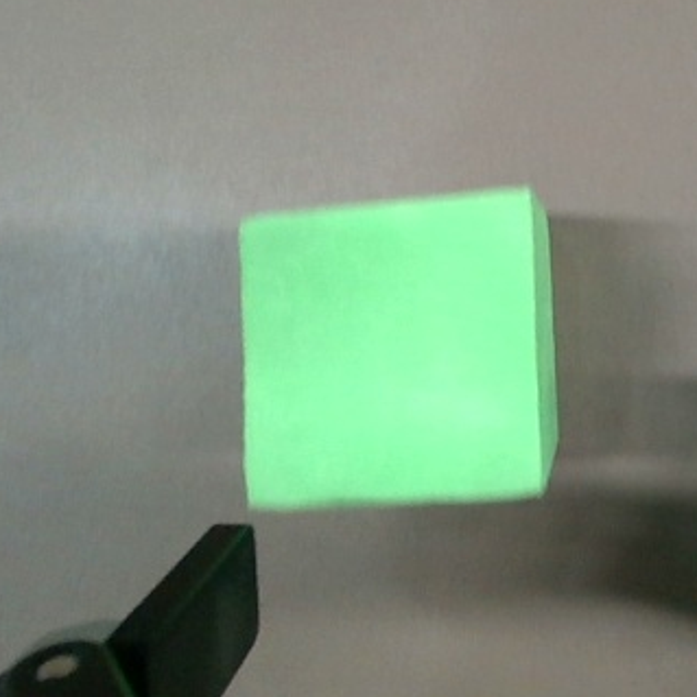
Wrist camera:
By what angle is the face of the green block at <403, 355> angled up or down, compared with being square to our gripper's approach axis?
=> 7 degrees up
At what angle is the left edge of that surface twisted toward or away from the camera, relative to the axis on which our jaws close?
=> 3 degrees away
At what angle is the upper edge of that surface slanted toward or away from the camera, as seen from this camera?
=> 5 degrees toward
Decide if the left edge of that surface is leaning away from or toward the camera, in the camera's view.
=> Away
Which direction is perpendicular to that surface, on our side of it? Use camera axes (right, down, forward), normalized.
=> [-0.29, 0.07, -0.95]
